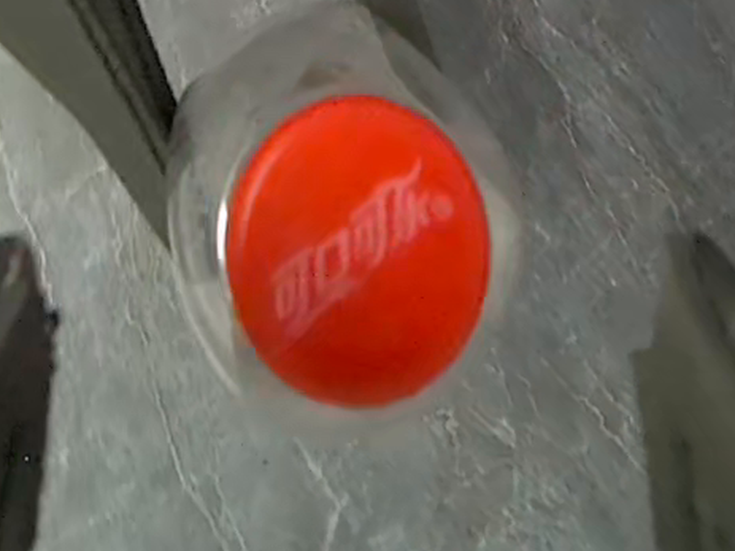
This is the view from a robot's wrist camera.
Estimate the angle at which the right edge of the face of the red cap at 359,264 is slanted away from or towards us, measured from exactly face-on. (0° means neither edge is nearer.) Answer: Away by 5°.
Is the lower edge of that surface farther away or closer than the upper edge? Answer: Farther away.
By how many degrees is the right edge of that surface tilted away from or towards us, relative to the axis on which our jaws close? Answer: Away by 5°.
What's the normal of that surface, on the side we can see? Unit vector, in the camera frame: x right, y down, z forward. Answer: (0.10, 0.30, -0.95)
